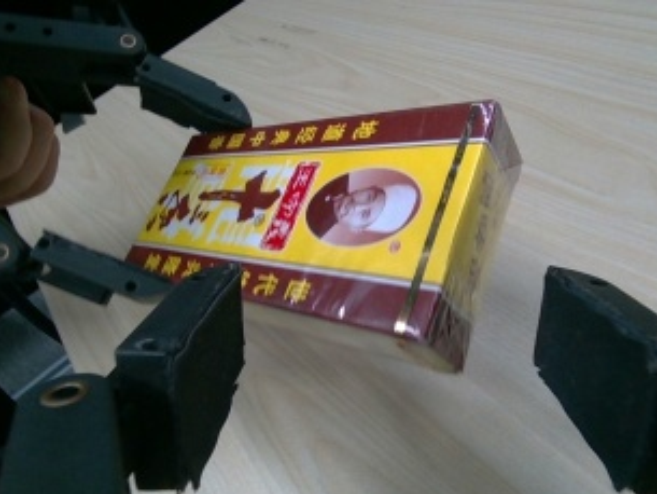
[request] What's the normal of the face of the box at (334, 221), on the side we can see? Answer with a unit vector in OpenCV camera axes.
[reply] x=-0.53, y=-0.46, z=-0.71
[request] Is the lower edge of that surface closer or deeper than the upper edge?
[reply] Closer
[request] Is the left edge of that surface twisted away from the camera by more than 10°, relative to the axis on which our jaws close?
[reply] Yep
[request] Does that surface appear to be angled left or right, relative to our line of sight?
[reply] Left
